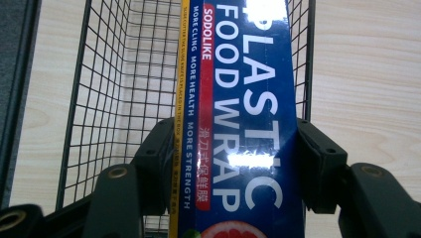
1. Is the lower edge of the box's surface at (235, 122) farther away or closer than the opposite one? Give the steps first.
Normal (right, down, forward): (0.08, -0.24, -0.97)
Result: Closer
